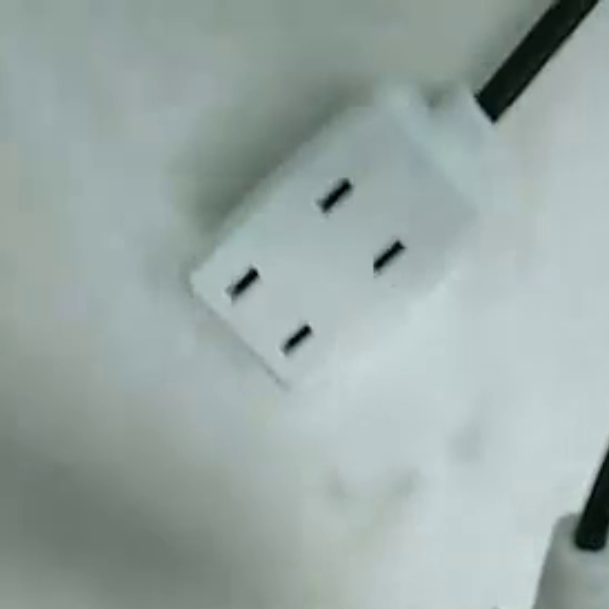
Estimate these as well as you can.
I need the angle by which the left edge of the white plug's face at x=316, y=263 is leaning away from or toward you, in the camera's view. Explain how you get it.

Normal (right, down, forward): [-0.29, 0.12, -0.95]
Result: 16 degrees away.

